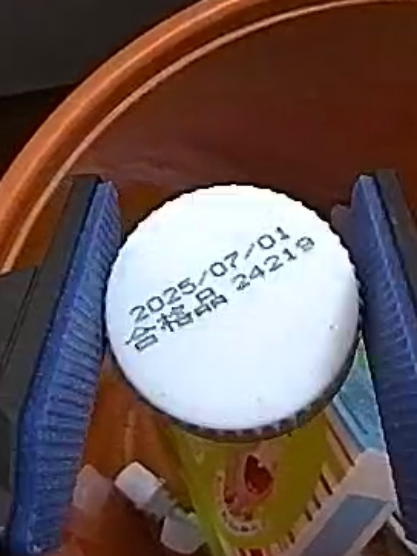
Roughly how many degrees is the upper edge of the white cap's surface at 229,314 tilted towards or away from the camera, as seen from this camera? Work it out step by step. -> Normal (right, down, forward): (-0.10, -0.31, -0.95)
Result: 16° away from the camera.
